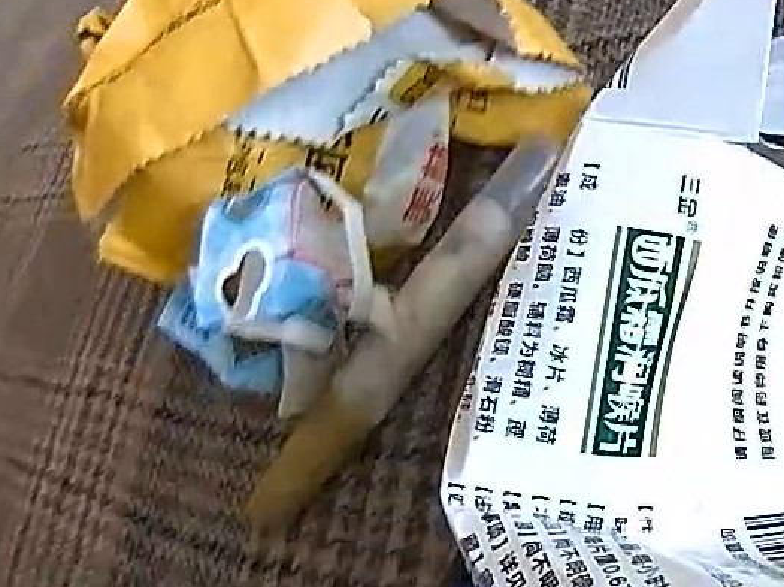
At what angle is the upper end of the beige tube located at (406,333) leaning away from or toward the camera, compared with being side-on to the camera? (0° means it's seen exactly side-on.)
Toward the camera by 2 degrees
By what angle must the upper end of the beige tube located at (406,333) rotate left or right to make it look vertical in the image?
Turn it left by 37 degrees
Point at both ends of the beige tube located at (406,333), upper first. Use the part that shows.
(561,142) and (262,531)
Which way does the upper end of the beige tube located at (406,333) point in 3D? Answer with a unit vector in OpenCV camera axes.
[0.63, -0.78, -0.01]
